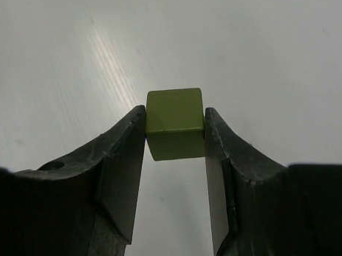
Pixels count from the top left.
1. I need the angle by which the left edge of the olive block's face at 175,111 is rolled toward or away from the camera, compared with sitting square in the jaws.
away from the camera by 1°
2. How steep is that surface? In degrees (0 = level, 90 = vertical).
21°
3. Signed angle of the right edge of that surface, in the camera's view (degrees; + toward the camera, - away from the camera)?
4
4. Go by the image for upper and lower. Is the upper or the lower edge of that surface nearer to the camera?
the lower edge
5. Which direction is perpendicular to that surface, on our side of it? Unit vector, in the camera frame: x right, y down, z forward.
x=-0.06, y=-0.49, z=-0.87
